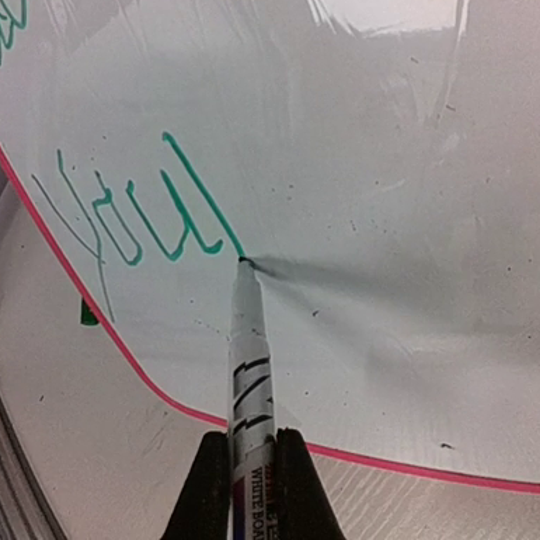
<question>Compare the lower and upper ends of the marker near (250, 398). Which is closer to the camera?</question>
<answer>Lower.</answer>
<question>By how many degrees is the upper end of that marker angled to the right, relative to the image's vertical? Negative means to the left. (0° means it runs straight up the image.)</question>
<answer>-1</answer>
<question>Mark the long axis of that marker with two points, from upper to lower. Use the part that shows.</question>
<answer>(247, 257) and (253, 539)</answer>
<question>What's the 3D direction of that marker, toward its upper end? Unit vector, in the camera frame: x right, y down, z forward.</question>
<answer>x=-0.05, y=-0.60, z=0.80</answer>
